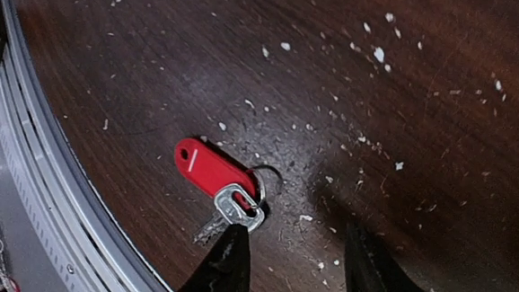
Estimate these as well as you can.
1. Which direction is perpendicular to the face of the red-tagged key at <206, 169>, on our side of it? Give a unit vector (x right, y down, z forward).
x=-0.45, y=0.19, z=-0.87
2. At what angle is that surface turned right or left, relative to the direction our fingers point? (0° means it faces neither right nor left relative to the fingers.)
23° left
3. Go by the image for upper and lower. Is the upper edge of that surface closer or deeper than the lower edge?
closer
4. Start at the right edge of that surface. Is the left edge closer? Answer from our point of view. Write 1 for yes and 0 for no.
0
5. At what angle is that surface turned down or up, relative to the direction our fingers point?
25° up
